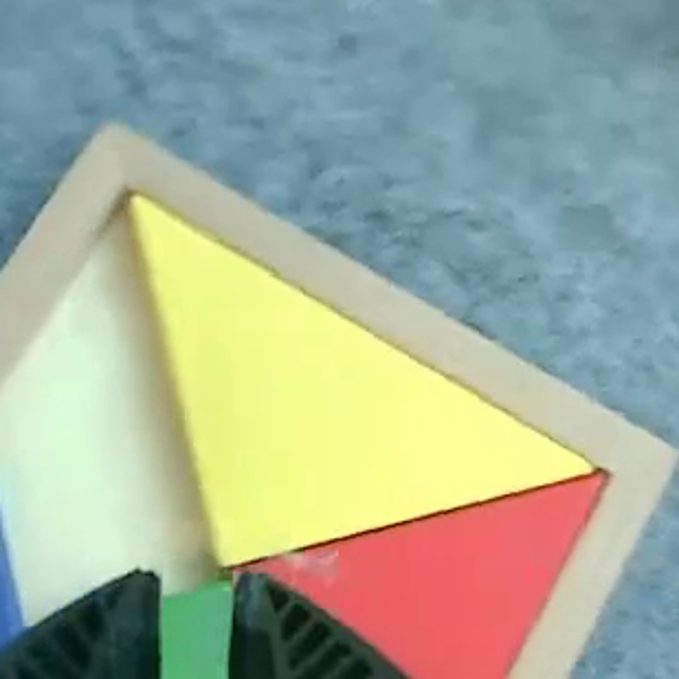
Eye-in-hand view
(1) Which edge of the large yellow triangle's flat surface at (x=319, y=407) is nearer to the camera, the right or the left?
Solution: left
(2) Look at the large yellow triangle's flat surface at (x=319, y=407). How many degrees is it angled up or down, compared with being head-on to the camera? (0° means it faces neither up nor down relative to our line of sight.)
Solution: up by 12°
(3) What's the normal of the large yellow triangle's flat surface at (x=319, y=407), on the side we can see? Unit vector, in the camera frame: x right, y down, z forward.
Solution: x=0.19, y=-0.28, z=-0.94
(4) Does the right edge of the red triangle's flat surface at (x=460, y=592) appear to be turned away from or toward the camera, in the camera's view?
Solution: away
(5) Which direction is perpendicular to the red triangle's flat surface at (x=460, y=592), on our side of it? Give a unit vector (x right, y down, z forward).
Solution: x=0.22, y=-0.23, z=-0.95
